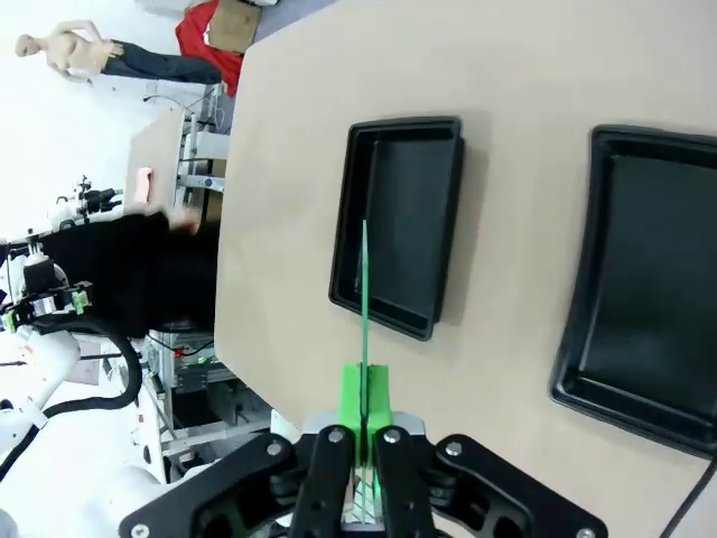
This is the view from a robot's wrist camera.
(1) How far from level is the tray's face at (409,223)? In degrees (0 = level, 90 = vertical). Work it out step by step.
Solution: Normal (right, down, forward): x=-0.73, y=0.00, z=-0.68
Up: x=-0.73, y=0.00, z=-0.68
Result: 0 deg.
